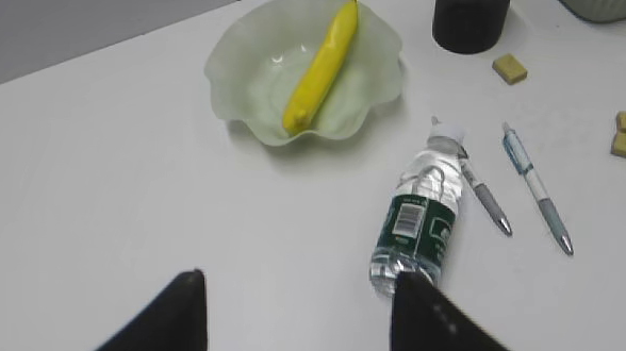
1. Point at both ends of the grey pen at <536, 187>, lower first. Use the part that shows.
<571, 254> and <502, 123>
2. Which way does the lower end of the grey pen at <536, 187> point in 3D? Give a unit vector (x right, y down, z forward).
[0.22, 0.84, -0.50]
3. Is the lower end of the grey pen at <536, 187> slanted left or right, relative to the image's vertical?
right
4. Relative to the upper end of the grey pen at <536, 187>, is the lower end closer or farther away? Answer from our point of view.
closer
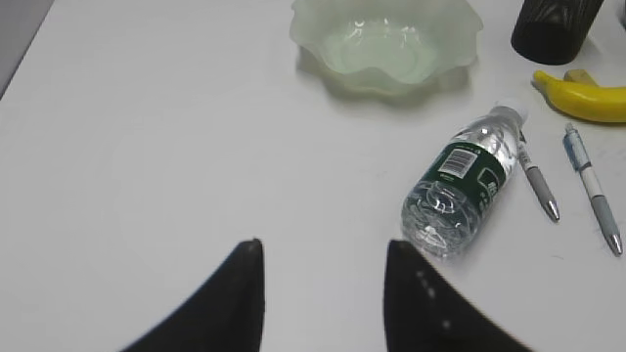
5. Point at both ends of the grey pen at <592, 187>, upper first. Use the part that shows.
<565, 124> and <621, 255>
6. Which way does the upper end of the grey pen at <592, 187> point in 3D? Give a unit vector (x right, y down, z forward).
[0.04, -0.79, 0.61]
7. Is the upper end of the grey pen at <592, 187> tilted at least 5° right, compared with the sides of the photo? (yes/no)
no
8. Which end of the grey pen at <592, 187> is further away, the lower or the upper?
upper
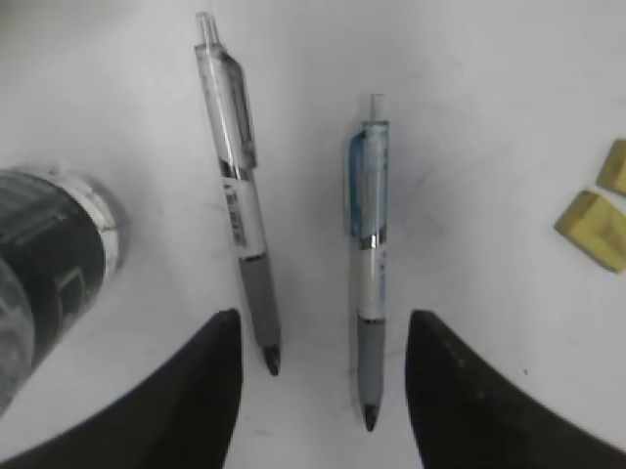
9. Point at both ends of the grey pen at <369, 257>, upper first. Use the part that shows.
<368, 95> and <371, 431>
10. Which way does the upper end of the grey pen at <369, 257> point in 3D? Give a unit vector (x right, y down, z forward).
[-0.04, -0.96, -0.27]
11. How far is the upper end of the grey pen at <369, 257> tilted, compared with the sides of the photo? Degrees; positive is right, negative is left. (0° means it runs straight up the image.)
-1
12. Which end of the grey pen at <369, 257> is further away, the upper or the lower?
lower
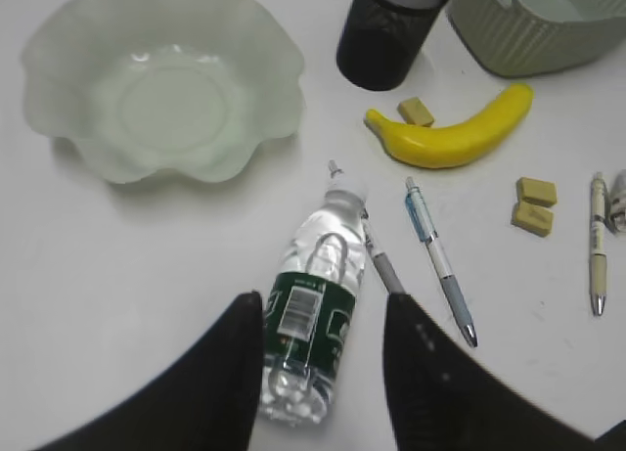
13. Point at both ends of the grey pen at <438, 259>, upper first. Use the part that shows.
<405, 179> and <475, 346>
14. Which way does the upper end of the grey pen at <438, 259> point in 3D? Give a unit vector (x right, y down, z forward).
[-0.28, -0.90, 0.34]
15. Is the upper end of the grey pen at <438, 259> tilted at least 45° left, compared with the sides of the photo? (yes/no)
no
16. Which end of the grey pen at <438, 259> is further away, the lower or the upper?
upper
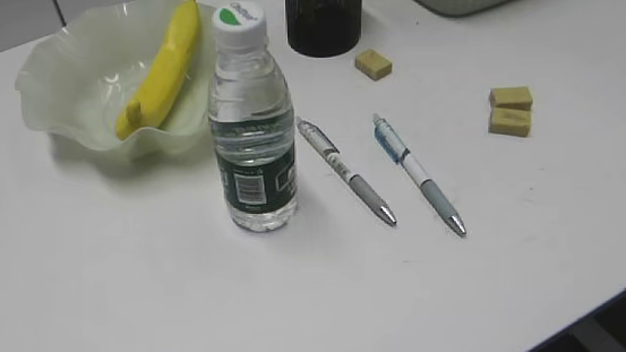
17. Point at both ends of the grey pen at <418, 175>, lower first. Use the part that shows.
<465, 235> and <372, 117>
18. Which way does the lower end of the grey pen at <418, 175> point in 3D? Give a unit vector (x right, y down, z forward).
[0.42, 0.66, -0.62]
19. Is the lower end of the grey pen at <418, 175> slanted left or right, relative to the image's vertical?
right
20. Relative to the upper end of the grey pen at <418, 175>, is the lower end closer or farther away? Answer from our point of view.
closer
